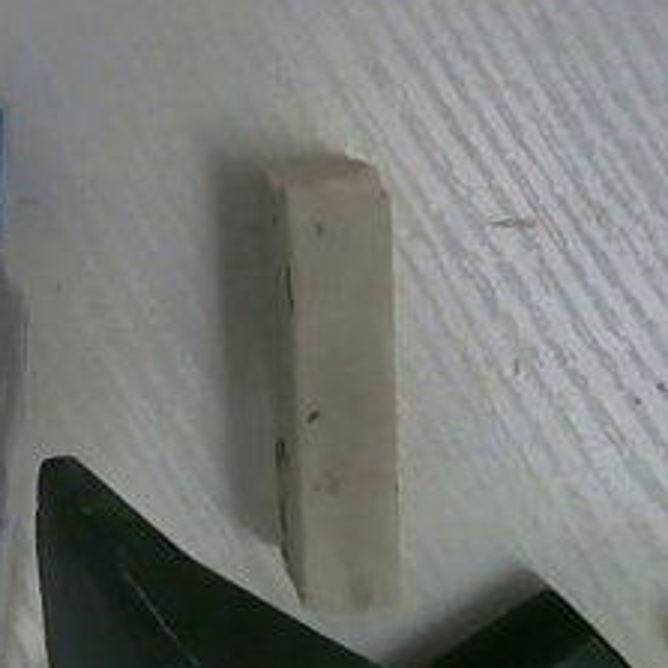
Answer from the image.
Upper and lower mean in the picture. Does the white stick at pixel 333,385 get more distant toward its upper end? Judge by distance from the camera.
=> No
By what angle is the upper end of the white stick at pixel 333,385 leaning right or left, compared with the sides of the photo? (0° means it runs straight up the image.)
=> 2 deg left
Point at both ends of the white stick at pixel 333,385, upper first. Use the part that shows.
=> 322,155 and 342,619
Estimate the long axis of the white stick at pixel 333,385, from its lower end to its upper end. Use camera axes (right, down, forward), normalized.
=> (-0.04, -0.96, -0.28)
